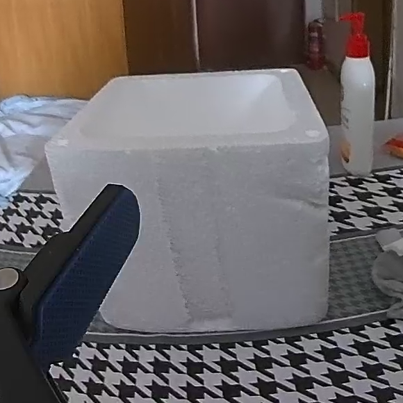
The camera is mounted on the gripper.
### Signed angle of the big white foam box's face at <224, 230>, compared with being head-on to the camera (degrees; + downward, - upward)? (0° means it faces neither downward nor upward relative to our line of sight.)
35

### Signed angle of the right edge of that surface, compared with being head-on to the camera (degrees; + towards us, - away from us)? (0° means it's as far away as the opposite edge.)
1

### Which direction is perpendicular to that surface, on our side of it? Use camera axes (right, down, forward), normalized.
(-0.07, 0.52, -0.85)

